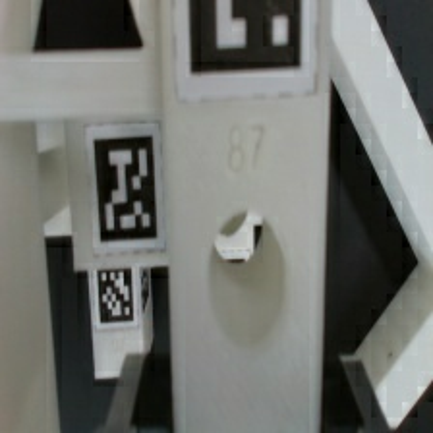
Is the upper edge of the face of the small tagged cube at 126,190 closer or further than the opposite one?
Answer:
closer
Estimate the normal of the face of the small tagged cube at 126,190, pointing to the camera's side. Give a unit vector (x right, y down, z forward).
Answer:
(-0.03, 0.19, -0.98)
